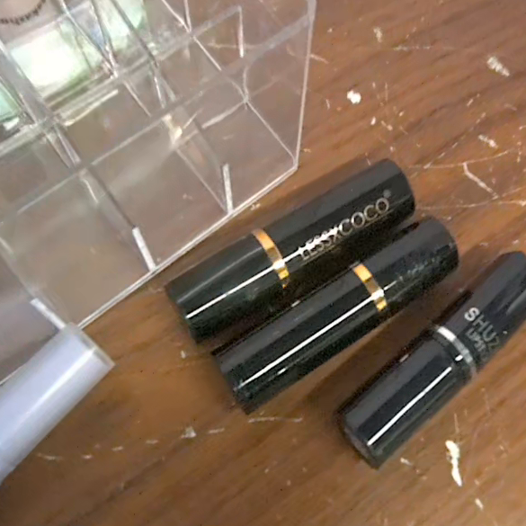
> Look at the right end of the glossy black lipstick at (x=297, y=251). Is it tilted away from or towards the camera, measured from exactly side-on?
away from the camera
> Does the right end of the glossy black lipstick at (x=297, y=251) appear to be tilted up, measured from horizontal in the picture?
yes
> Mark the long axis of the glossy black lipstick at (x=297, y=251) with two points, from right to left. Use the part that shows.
(x=410, y=185) and (x=181, y=320)
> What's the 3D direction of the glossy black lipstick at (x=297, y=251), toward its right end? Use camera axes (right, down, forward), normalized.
x=0.86, y=-0.48, z=0.20
